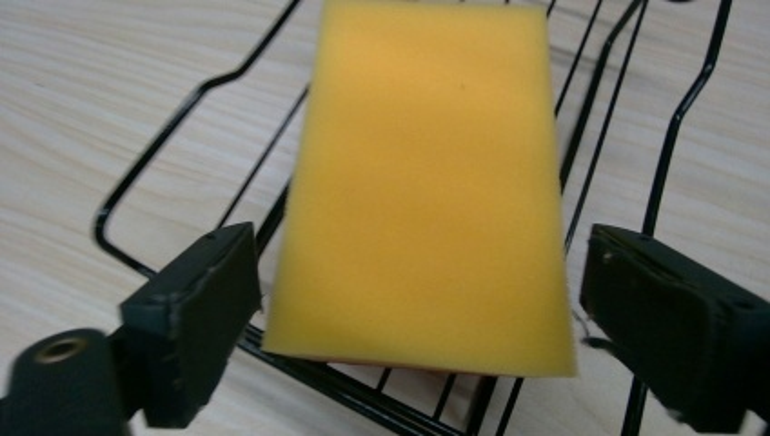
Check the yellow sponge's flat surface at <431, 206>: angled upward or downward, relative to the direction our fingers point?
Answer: upward
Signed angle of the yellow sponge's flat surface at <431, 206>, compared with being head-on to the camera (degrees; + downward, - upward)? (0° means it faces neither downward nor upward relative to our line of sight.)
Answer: -15
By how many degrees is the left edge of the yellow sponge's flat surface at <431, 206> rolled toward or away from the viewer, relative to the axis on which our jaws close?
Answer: away from the viewer by 1 degree
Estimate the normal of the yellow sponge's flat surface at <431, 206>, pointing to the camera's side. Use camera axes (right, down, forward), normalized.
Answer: [0.00, -0.23, -0.97]
